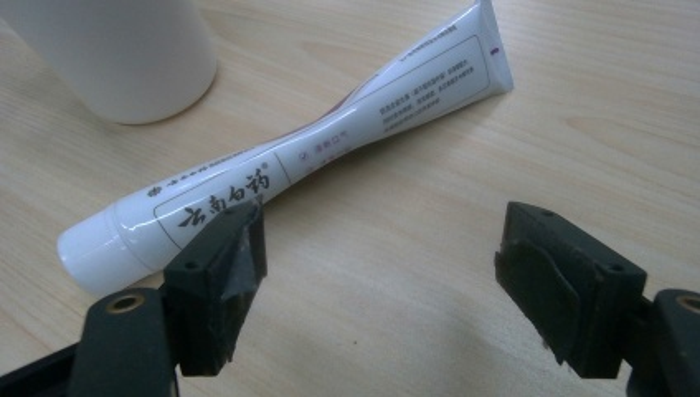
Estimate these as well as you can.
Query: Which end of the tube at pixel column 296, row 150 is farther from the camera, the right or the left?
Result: right
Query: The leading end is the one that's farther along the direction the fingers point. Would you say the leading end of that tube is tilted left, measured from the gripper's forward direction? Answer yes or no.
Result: no
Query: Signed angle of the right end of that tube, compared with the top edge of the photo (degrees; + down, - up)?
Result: -27
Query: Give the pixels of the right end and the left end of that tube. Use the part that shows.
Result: column 507, row 41 and column 65, row 270
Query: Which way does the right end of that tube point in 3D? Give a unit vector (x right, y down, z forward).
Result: (0.84, -0.49, 0.25)
